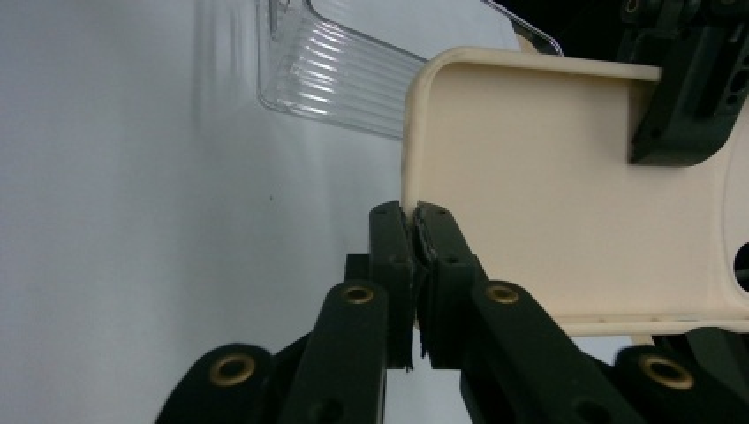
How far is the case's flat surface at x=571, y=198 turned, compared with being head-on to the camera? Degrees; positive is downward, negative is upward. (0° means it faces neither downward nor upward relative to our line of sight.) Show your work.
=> Normal (right, down, forward): x=0.10, y=0.16, z=-0.98
Result: 9
